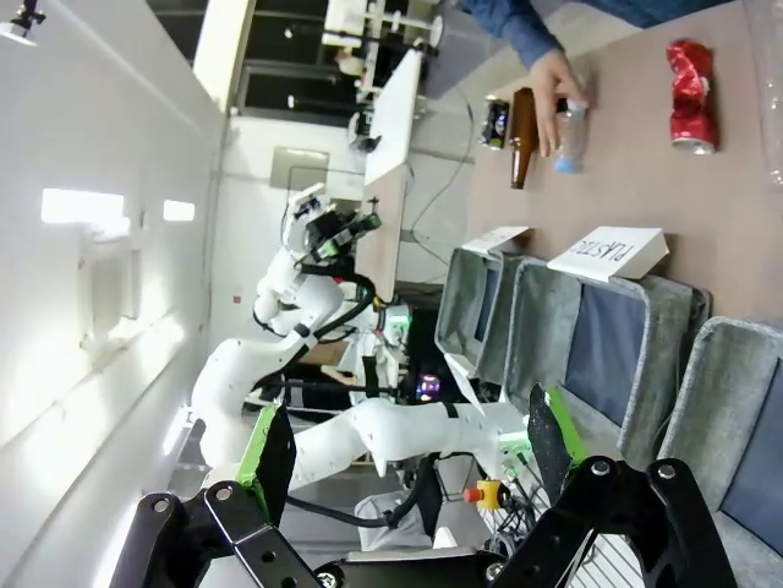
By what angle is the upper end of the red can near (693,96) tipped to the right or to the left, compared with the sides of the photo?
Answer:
Left by 1°.
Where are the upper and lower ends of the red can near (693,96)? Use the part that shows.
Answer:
(690,40) and (692,152)
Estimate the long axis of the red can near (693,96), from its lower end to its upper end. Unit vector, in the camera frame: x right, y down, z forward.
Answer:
[0.18, -0.98, -0.06]
